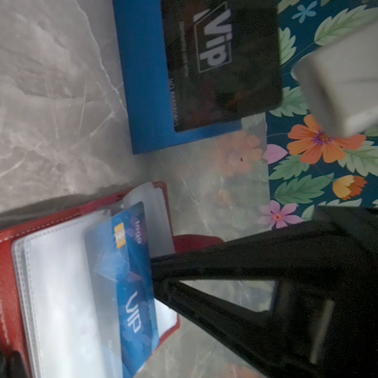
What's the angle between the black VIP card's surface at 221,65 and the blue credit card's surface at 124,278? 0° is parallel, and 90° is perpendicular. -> 57 degrees.
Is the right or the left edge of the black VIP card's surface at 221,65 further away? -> The right edge.
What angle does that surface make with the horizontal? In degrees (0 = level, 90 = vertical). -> 59 degrees.
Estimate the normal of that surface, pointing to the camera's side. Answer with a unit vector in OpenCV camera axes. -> [0.23, 0.10, -0.97]
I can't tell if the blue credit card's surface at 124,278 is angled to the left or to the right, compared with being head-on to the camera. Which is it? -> To the right.
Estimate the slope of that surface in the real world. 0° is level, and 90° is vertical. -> 3 degrees.
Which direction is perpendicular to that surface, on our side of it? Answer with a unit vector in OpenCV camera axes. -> [0.93, -0.09, -0.35]
